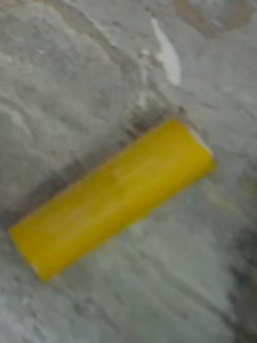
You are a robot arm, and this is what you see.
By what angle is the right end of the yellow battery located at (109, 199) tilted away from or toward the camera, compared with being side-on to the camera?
4 degrees away

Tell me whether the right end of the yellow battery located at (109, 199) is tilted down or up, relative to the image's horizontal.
Up

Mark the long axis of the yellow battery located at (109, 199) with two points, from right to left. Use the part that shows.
(198, 135) and (25, 259)

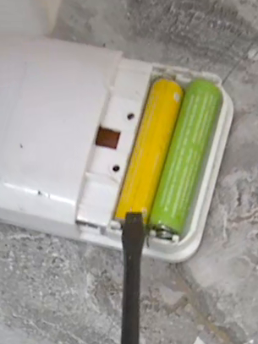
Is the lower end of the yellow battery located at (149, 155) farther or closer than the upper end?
Closer

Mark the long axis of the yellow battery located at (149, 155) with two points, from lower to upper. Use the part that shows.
(128, 224) and (172, 79)

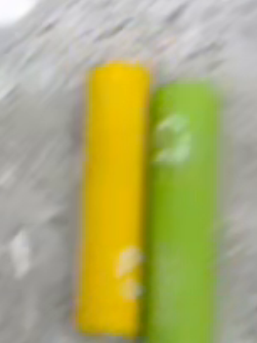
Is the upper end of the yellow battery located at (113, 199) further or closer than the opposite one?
Further

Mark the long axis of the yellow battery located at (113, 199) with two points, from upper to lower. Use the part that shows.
(119, 62) and (106, 335)

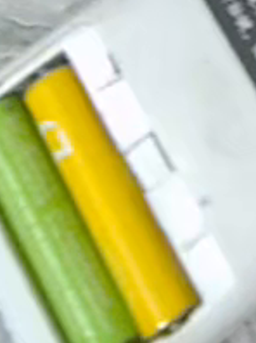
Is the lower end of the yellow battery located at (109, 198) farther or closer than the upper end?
Closer

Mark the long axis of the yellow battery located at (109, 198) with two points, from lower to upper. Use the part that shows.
(174, 327) and (45, 72)

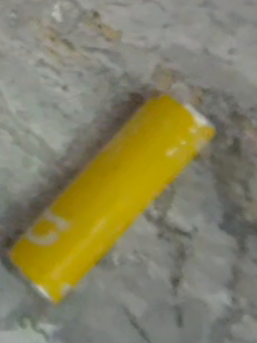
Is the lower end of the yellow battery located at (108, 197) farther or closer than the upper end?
Closer

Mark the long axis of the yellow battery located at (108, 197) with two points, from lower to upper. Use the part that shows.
(30, 283) and (189, 106)

